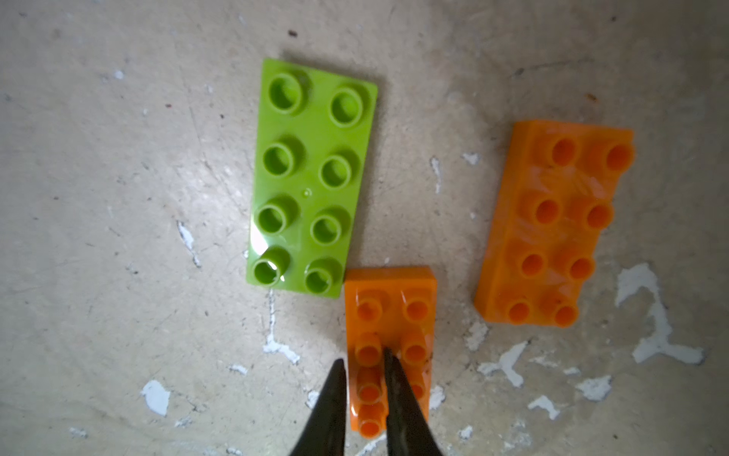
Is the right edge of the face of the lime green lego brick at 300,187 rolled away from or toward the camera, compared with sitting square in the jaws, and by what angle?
Away by 3°
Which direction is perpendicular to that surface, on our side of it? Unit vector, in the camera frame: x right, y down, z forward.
x=0.05, y=0.27, z=-0.96
